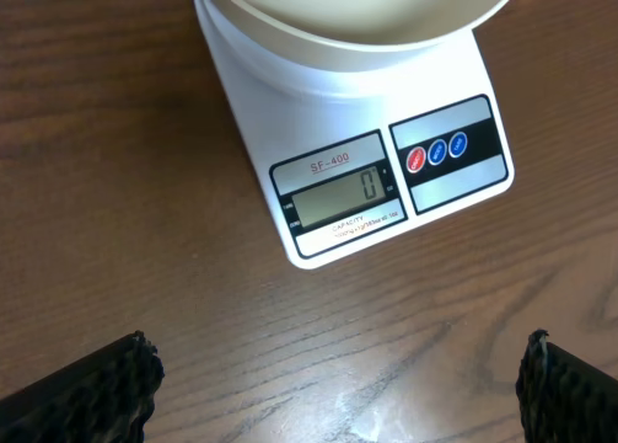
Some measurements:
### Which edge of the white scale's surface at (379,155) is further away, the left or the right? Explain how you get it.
Normal (right, down, forward): (0.15, 0.04, -0.99)
Result: right

